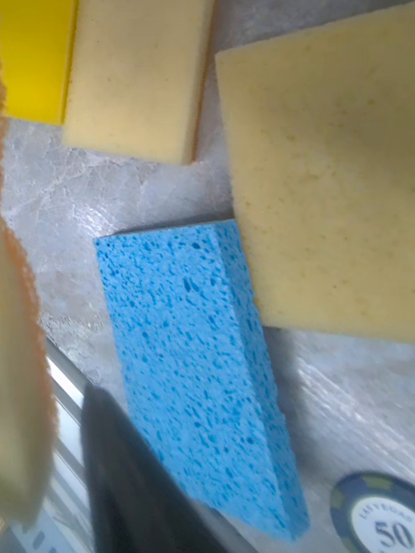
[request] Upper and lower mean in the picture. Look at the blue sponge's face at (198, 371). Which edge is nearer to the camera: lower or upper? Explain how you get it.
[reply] Normal (right, down, forward): [-0.54, 0.24, -0.81]
Result: Upper.
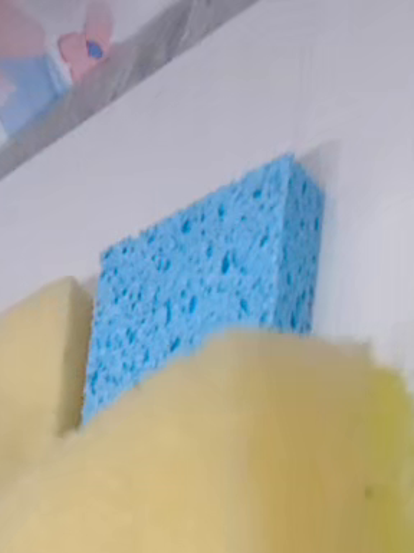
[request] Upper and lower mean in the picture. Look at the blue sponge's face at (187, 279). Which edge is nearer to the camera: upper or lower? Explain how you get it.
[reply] Normal (right, down, forward): [-0.68, -0.49, -0.55]
Result: Lower.
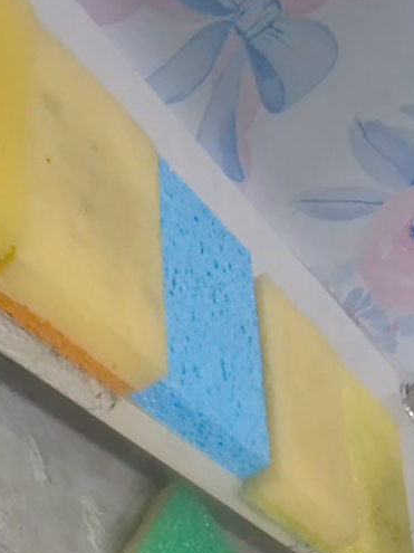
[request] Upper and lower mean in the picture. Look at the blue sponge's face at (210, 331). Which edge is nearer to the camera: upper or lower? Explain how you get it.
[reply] Normal (right, down, forward): [0.77, -0.50, -0.40]
Result: Lower.
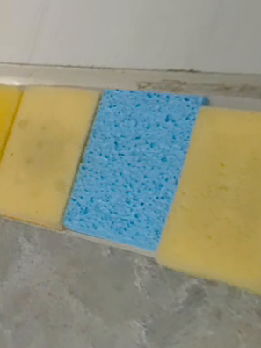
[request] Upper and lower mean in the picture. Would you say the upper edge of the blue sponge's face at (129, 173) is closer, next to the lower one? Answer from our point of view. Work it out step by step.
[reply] Normal (right, down, forward): [-0.25, -0.36, -0.90]
Result: Nope.
